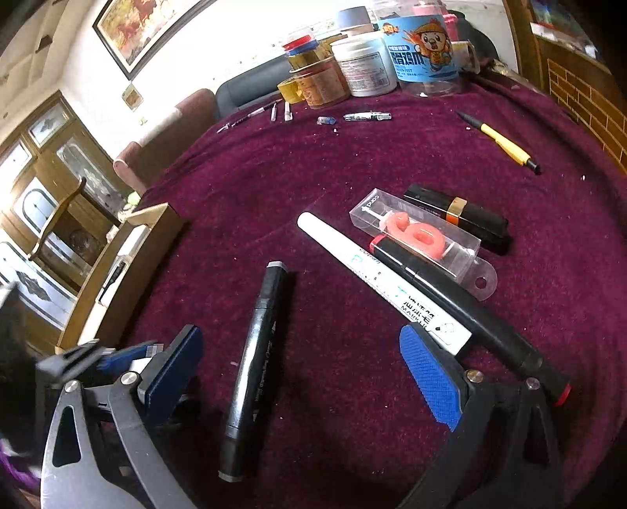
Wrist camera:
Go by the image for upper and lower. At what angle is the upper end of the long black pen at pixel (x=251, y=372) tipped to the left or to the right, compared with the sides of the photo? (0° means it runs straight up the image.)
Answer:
13° right
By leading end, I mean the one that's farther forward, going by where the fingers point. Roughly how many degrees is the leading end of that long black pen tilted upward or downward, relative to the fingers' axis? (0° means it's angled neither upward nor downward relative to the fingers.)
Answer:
42° up
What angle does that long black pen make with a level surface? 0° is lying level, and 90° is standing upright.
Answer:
0°
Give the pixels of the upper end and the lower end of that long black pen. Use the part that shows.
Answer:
(x=279, y=261) and (x=228, y=481)
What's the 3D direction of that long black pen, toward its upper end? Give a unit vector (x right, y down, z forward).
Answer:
[0.14, -0.81, 0.56]
